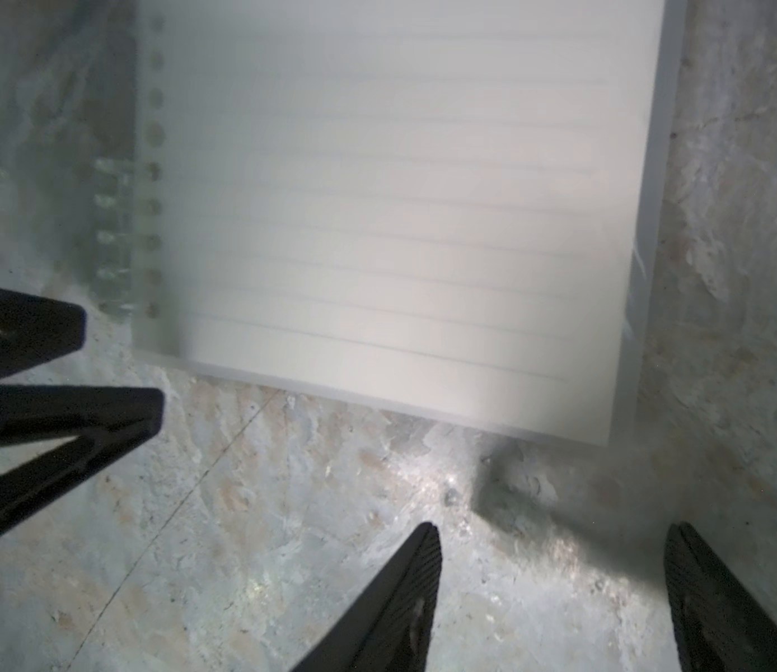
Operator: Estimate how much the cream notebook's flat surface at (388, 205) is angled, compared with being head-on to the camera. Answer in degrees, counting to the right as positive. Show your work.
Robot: Normal (right, down, forward): [-0.54, 0.13, -0.83]
Result: -33
